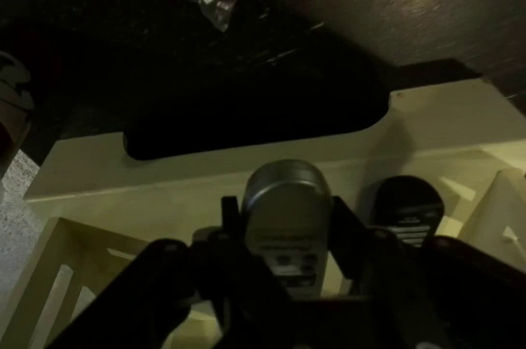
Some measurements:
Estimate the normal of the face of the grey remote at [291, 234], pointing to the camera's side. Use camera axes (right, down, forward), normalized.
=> x=0.09, y=0.40, z=-0.91
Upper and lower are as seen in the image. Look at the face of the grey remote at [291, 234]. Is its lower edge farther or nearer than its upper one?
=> farther
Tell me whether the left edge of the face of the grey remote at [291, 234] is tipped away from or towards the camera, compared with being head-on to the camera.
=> towards the camera
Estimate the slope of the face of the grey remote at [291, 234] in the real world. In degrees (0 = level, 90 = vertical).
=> 18°
